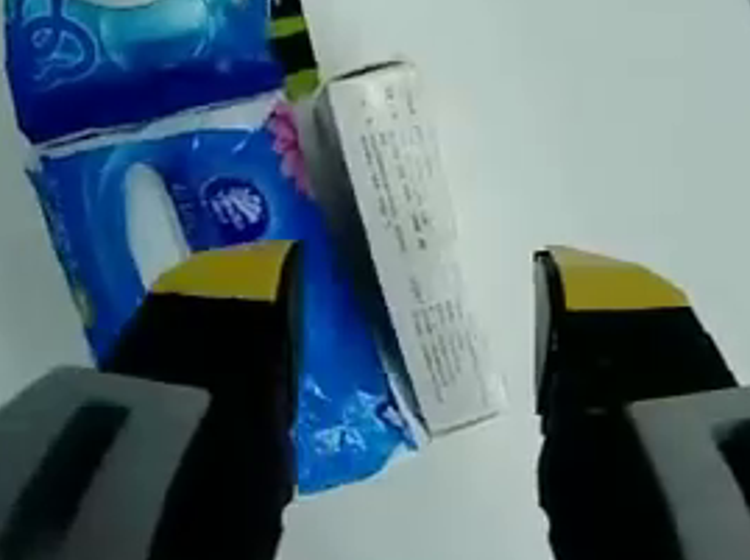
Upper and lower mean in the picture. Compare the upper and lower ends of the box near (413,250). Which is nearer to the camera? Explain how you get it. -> Ends: lower (460,428); upper (371,67)
Axis, upper to lower (right, down, forward): x=0.22, y=0.95, z=0.21
Result: The upper end
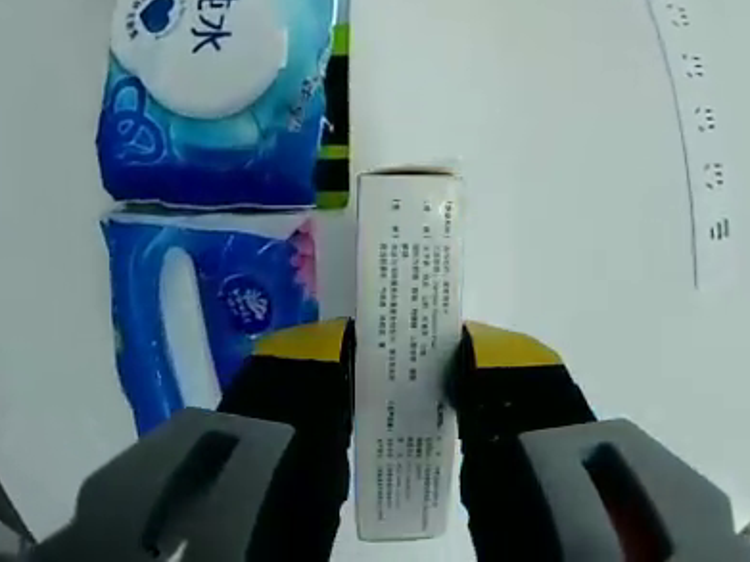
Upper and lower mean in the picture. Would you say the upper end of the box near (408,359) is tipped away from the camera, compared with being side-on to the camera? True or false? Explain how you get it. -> Ends: upper (408,171); lower (408,541)
Axis, lower to upper (right, down, forward): x=0.00, y=-0.98, z=-0.17
Result: False
